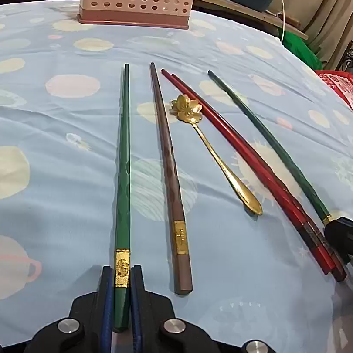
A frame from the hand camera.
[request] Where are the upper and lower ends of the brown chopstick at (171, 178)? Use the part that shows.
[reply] (151, 62) and (184, 294)
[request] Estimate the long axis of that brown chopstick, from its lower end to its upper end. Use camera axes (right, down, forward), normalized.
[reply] (-0.12, -0.75, 0.65)
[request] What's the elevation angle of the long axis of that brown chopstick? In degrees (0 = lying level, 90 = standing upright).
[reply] 0°.
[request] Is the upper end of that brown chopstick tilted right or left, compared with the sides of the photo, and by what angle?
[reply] 8° left.
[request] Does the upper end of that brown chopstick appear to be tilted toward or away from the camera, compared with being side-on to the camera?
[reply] Away.
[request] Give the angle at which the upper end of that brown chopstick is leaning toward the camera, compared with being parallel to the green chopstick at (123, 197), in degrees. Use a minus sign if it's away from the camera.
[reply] 0
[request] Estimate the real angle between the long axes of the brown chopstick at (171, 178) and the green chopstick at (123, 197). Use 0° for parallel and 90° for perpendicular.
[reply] 1°.
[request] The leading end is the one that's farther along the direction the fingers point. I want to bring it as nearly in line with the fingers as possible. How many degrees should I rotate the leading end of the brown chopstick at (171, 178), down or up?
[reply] Turn it 39° down.
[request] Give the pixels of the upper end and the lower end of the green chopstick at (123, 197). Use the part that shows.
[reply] (125, 64) and (120, 331)
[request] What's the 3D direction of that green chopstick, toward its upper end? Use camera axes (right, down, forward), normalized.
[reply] (-0.11, -0.75, 0.65)
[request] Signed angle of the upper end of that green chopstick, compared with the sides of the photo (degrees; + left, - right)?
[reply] -1
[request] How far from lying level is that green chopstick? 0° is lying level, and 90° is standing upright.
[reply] 0°.
